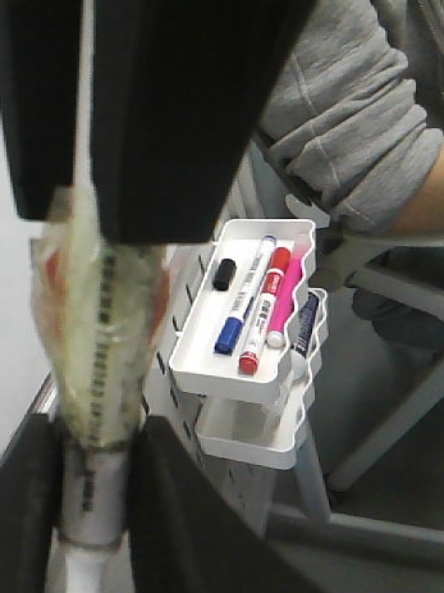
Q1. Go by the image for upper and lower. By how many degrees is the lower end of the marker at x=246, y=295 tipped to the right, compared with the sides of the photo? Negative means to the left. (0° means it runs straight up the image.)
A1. -23

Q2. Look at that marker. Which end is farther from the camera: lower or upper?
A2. Upper

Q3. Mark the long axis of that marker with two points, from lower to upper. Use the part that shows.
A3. x=221, y=354 and x=271, y=235

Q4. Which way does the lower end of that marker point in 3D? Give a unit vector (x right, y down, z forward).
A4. x=-0.30, y=0.67, z=-0.67

